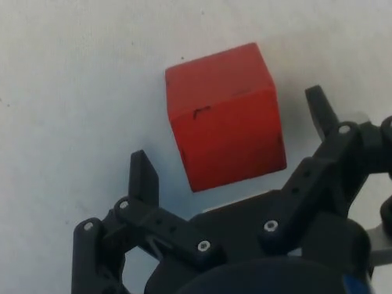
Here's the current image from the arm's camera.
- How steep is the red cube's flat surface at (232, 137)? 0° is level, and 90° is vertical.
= 2°
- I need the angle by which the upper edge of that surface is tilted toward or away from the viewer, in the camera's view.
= 33° toward
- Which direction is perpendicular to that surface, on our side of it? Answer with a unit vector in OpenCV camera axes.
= (0.09, 0.55, -0.83)
